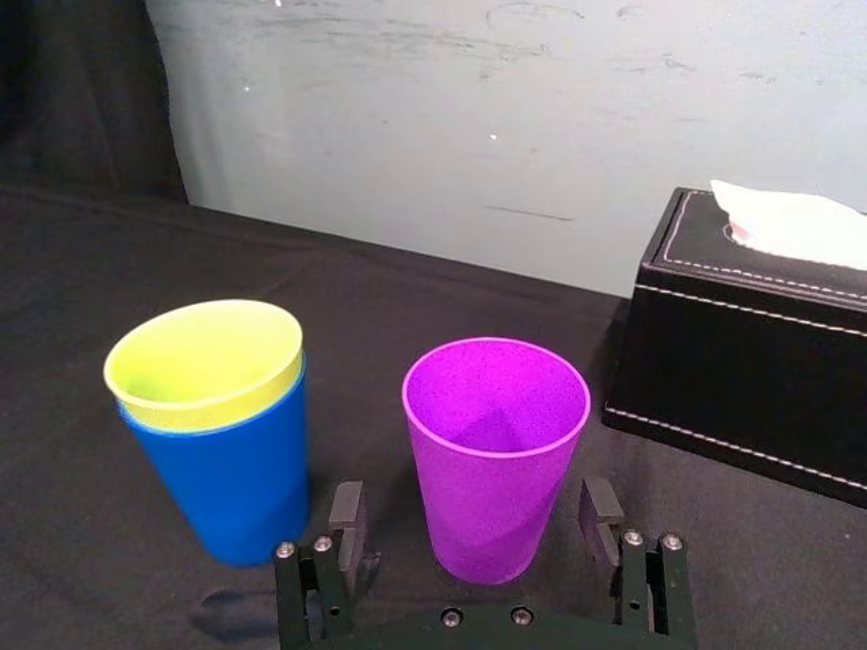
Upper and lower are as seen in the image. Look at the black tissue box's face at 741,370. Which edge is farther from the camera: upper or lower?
the lower edge
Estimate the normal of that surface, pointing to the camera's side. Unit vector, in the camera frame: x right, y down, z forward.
[-0.47, 0.48, -0.74]
